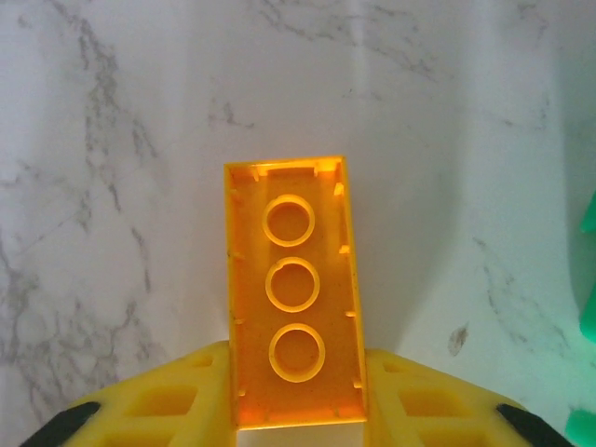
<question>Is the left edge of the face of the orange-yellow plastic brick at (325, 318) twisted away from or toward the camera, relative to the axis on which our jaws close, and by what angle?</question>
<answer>2° away</answer>
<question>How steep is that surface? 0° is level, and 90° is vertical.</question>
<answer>1°</answer>
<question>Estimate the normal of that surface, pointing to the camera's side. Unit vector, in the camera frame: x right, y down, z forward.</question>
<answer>[-0.04, -0.22, -0.97]</answer>
